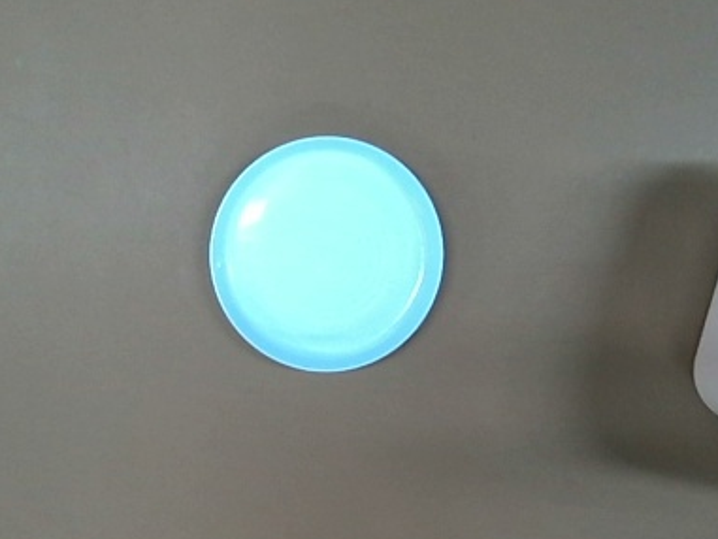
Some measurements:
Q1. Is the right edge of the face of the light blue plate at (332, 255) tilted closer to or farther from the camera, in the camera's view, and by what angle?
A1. 0 degrees

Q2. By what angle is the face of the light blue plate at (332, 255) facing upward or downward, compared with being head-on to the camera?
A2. 2 degrees down

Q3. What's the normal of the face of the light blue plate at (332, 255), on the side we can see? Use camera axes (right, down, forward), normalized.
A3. [0.04, 0.05, -1.00]

